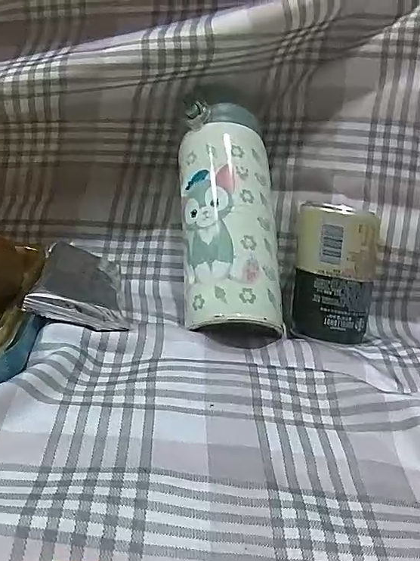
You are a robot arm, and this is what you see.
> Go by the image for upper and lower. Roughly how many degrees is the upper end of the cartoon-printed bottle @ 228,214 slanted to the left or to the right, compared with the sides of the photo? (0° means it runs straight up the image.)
To the left by 5°
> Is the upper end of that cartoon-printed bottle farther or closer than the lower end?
Farther
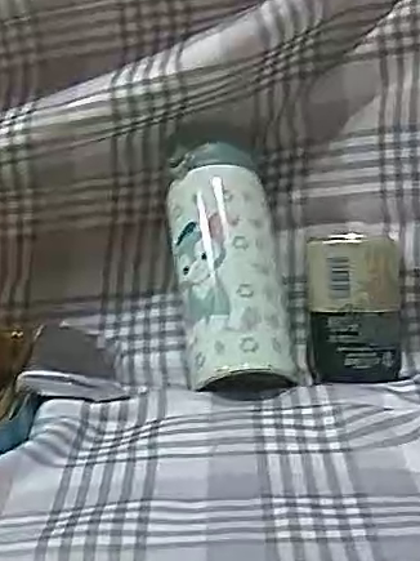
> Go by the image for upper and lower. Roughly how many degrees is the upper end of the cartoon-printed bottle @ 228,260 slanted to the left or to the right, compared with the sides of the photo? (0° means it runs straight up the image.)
To the left by 10°
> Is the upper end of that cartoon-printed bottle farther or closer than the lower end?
Farther
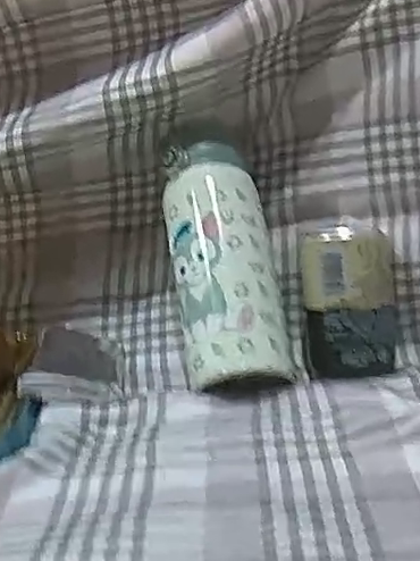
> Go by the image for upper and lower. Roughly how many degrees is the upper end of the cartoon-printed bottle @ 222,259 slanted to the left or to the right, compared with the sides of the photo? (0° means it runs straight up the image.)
To the left by 12°
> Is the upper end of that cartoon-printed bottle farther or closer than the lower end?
Farther
